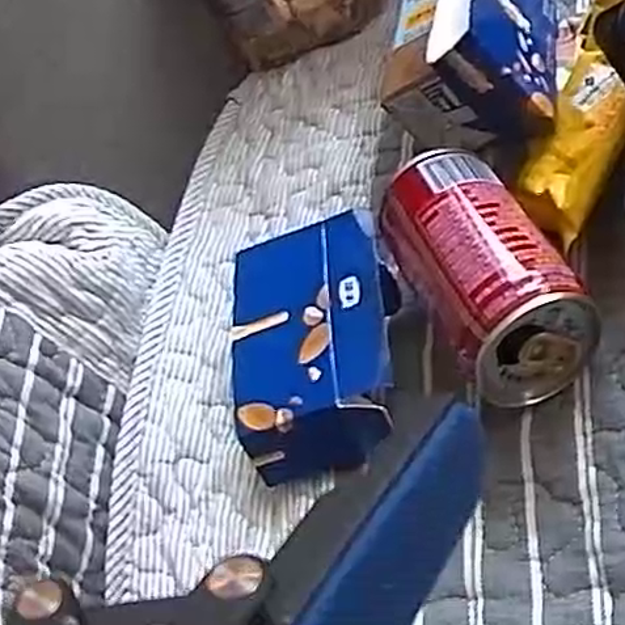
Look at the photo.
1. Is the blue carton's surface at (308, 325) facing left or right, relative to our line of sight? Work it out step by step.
Normal (right, down, forward): x=-0.47, y=-0.53, z=-0.71
Result: Left
